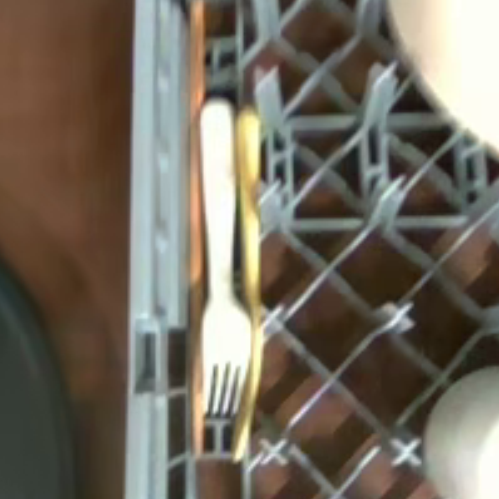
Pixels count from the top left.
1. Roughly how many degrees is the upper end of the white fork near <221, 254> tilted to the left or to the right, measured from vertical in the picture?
Left by 3 degrees
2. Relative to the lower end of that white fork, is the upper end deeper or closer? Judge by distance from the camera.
Deeper
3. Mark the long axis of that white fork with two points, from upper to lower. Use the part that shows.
<213, 99> and <229, 417>
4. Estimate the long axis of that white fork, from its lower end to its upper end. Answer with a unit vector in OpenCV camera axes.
x=-0.06, y=-0.98, z=0.21
